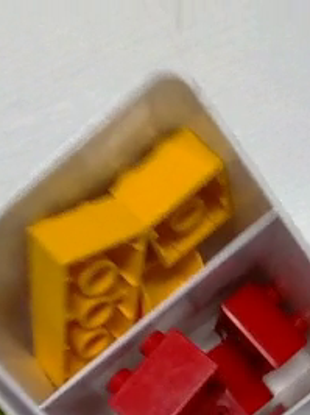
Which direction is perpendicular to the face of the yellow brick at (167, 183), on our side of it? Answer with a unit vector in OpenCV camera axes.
(-0.19, -0.46, -0.87)
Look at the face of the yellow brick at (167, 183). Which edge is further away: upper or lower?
Upper
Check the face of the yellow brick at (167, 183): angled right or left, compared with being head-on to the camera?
Left
